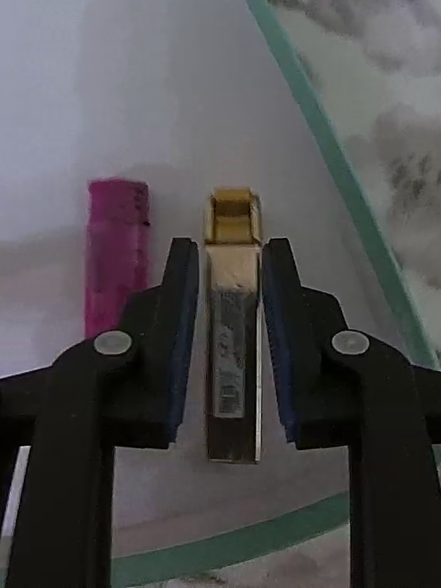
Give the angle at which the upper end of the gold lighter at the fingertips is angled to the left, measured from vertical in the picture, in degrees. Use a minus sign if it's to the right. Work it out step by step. Ends: upper [233, 188]; lower [234, 463]
Result: 0
